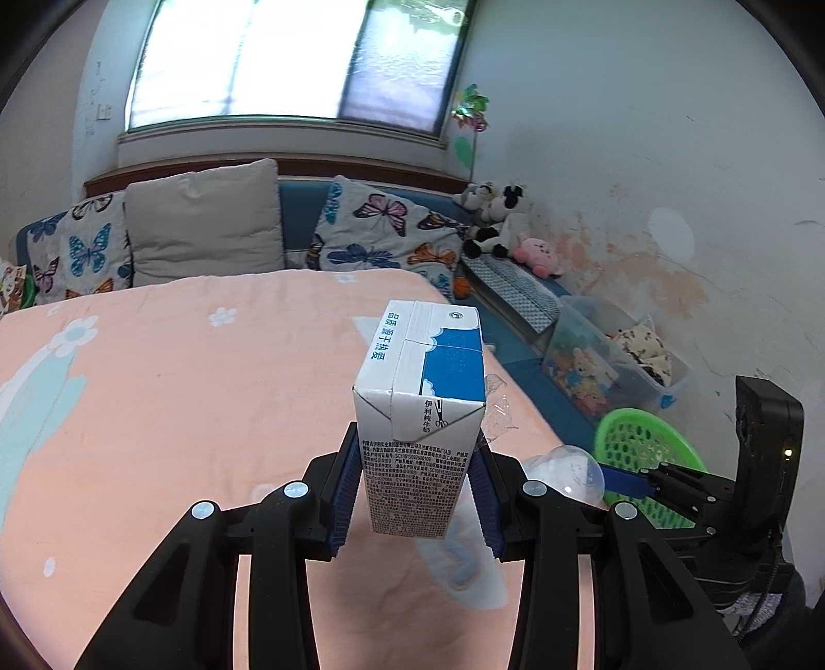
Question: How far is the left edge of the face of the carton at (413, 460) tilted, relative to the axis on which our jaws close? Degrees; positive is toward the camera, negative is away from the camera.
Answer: -6

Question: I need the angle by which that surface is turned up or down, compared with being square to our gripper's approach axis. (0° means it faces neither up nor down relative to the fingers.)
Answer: down by 16°

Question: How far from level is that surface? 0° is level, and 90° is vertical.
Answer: 86°

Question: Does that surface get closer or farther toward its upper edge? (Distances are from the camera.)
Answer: closer

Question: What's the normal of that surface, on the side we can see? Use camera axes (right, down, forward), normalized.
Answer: (-0.10, 0.48, -0.87)

